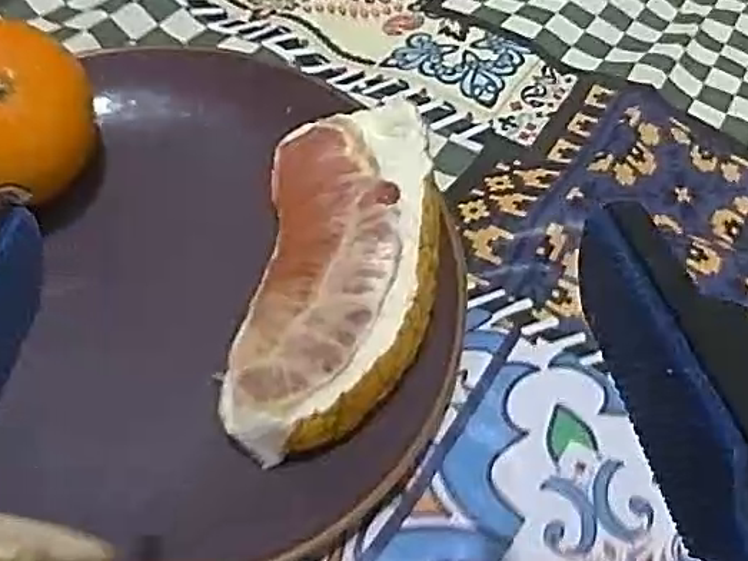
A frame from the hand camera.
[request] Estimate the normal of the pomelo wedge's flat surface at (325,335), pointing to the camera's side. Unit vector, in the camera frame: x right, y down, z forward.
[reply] (-0.39, -0.53, -0.75)
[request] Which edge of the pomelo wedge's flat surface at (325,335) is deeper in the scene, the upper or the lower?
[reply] the upper edge
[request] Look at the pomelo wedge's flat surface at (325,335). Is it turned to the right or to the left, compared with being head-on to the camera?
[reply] to the left
